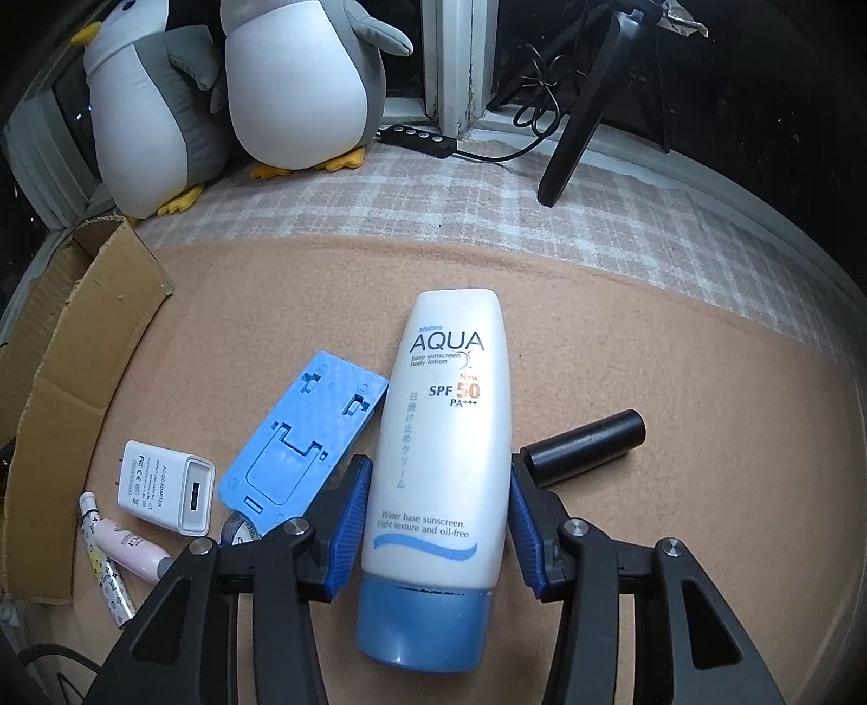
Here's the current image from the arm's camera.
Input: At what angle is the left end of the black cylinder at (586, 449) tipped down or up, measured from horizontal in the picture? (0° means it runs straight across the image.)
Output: Down by 23 degrees
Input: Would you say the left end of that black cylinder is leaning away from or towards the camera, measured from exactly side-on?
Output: Towards
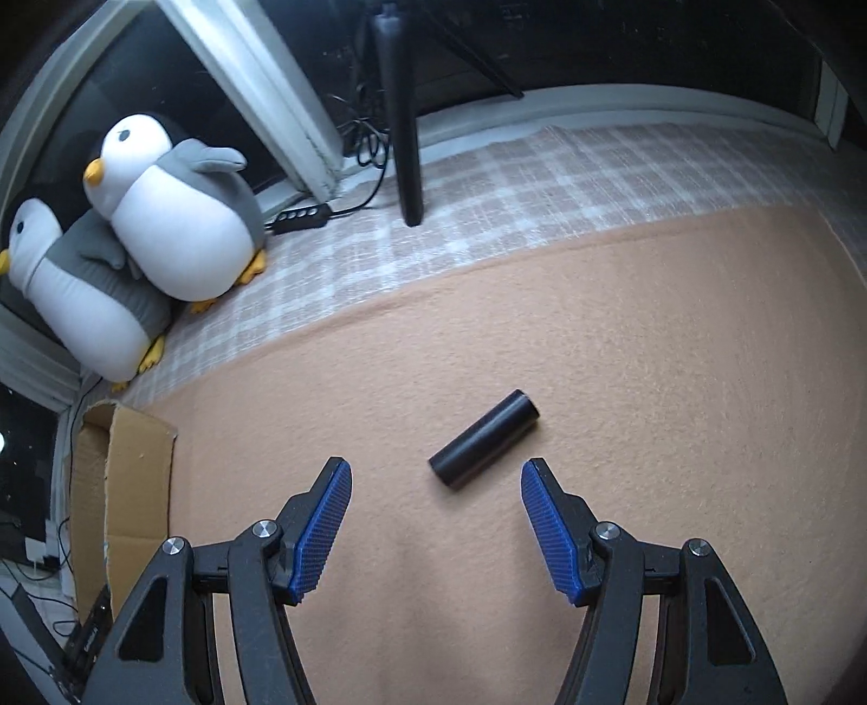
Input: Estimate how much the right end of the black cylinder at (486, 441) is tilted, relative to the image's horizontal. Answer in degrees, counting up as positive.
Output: 39
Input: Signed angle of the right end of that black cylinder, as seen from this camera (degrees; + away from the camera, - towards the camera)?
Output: 0
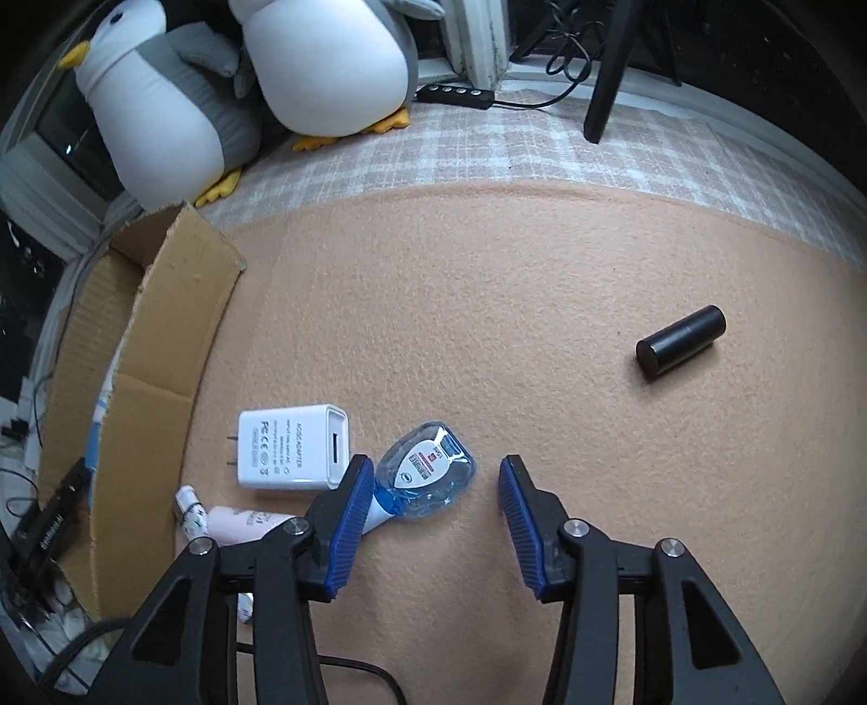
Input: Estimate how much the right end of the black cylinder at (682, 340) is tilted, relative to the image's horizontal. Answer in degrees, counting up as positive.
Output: 33
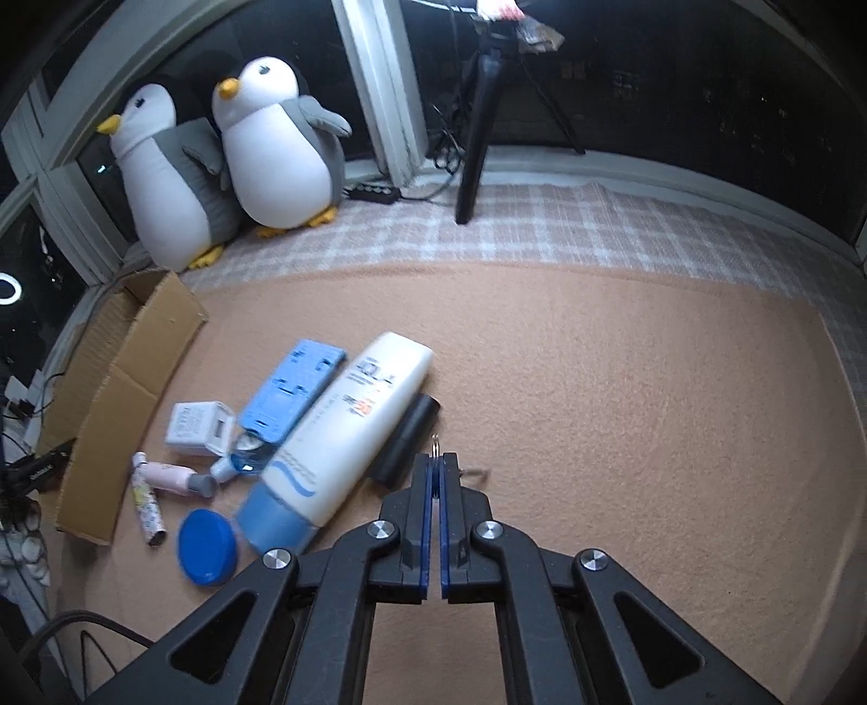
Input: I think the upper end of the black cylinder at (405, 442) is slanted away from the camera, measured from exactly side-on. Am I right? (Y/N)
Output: Y
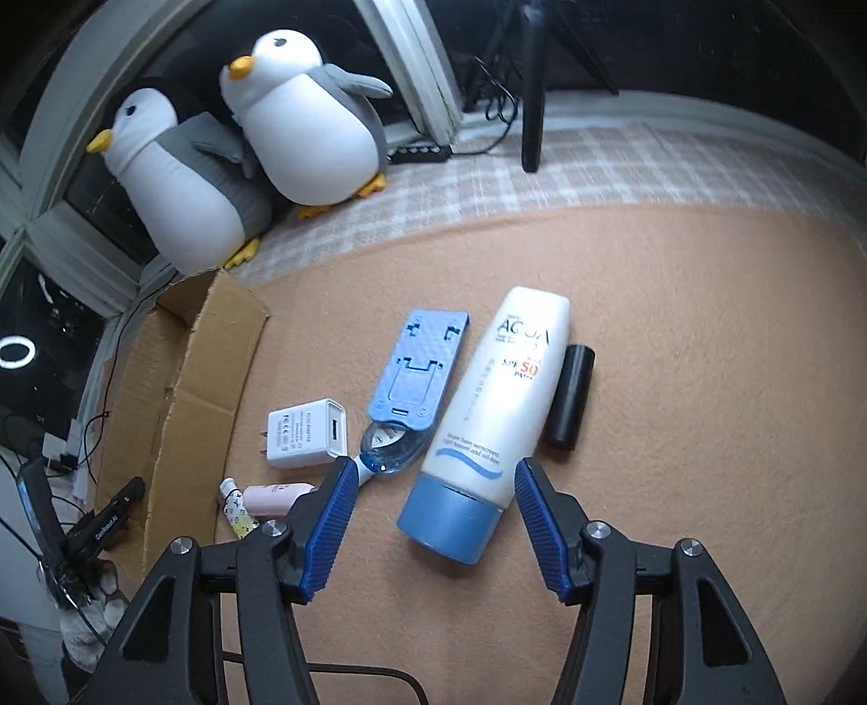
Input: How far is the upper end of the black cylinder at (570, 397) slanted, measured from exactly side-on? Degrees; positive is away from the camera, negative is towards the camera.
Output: 20
